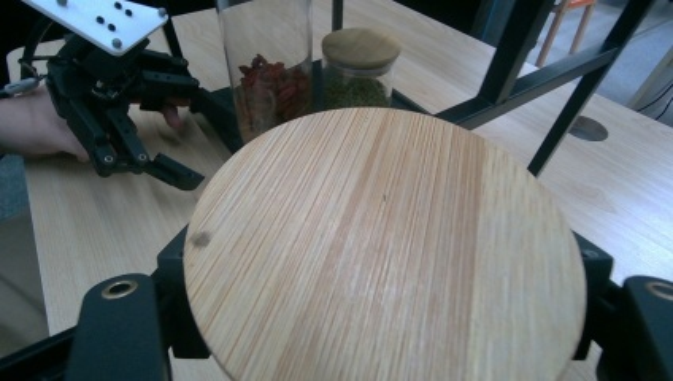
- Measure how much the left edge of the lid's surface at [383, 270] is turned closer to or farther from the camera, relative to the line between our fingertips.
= 2° farther
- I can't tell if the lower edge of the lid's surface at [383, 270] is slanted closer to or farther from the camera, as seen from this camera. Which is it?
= closer
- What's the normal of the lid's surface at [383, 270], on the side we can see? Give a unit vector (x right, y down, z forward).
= [-0.02, -0.65, -0.76]
